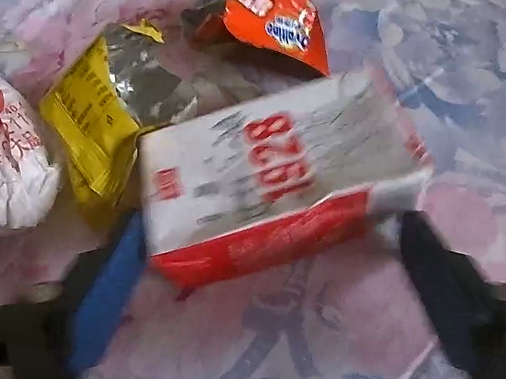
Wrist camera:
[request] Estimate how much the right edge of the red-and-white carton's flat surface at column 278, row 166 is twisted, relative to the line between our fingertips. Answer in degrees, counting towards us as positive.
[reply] 10
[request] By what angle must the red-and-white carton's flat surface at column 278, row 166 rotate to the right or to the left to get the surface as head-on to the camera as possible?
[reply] Turn it 10 degrees right
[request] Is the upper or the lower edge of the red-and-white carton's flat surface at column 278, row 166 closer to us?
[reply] Lower
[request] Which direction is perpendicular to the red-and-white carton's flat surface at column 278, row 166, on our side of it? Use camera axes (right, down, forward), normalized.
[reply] [-0.20, -0.49, -0.85]
